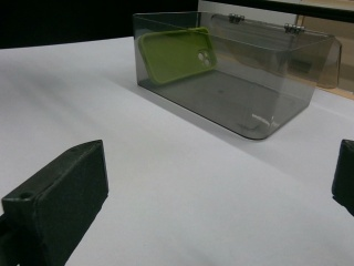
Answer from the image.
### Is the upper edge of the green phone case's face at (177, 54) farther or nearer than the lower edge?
Nearer.

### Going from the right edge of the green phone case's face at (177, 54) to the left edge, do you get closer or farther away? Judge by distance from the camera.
Farther away.

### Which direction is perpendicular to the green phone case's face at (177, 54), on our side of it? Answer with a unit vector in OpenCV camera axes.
(-0.73, 0.35, -0.59)

